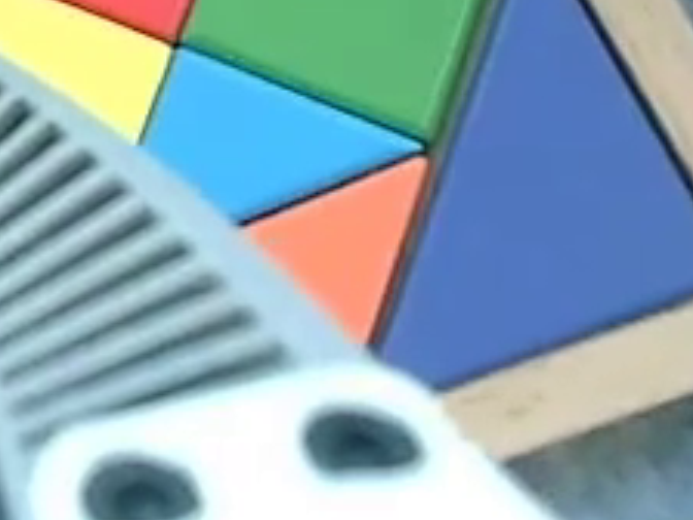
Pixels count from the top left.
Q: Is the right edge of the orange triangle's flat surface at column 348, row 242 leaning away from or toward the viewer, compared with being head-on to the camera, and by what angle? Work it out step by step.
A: Normal (right, down, forward): x=0.06, y=0.01, z=-1.00
Result: away from the viewer by 4°
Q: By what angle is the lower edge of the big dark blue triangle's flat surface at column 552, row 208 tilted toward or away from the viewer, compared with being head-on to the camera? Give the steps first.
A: Normal (right, down, forward): x=0.05, y=-0.01, z=-1.00
Result: toward the viewer by 3°
